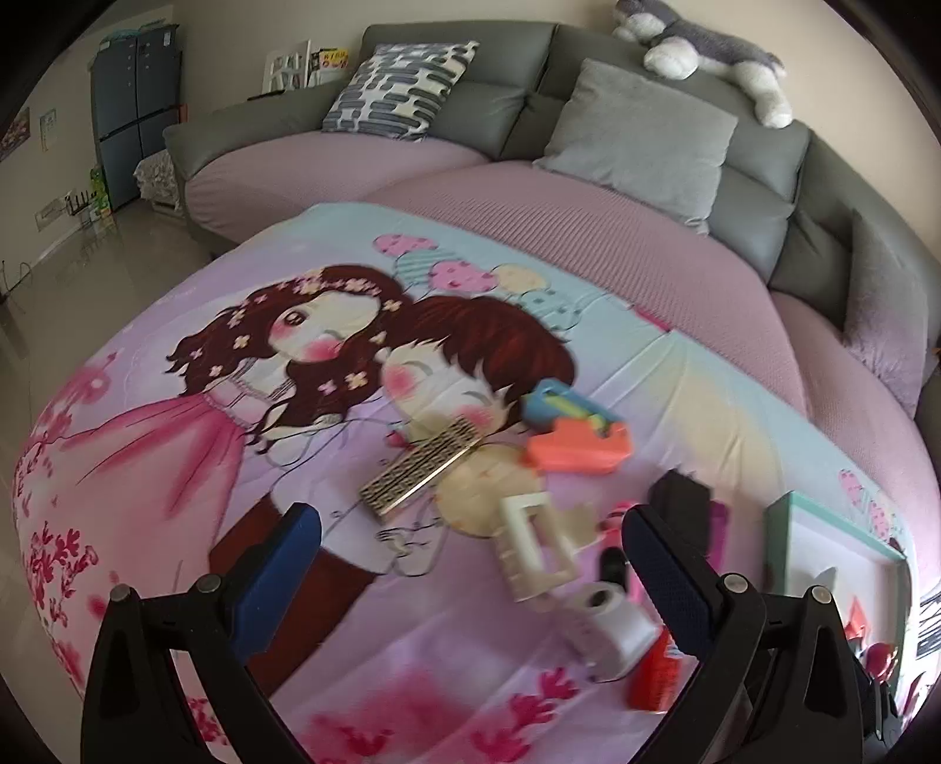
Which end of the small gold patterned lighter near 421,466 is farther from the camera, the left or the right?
the right end
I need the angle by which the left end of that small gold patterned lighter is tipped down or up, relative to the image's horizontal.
down by 38°
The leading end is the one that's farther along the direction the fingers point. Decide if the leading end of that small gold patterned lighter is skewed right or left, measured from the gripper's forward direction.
right
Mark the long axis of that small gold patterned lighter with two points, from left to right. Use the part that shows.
368,508 and 473,425
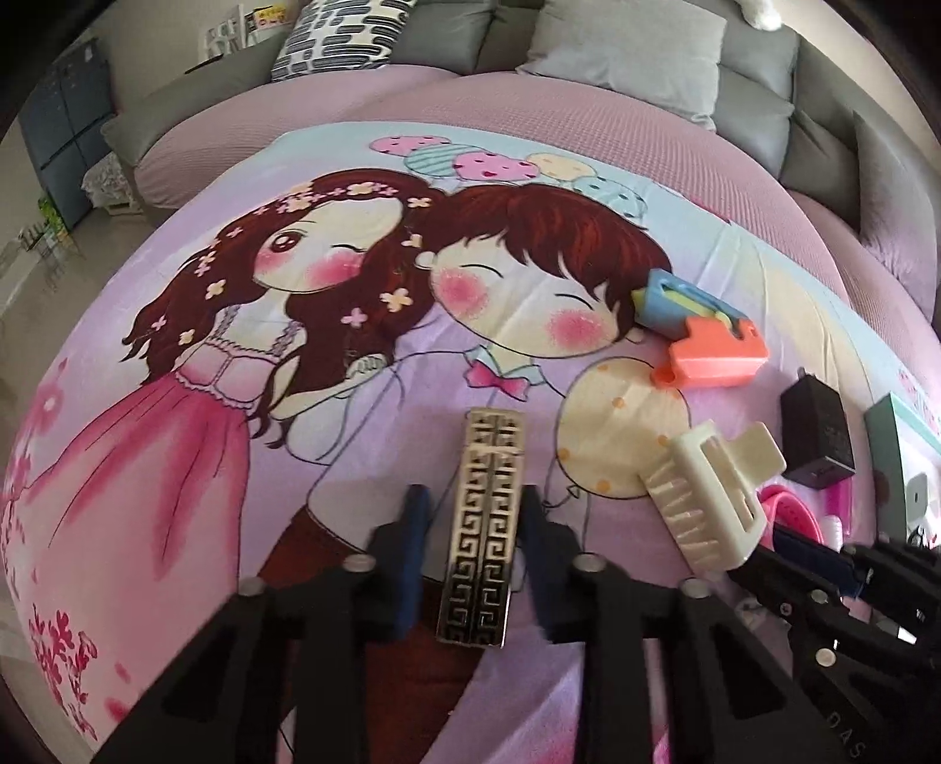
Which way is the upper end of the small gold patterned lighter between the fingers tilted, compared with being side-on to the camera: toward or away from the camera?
away from the camera
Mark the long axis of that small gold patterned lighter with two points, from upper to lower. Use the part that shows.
495,409 and 471,645
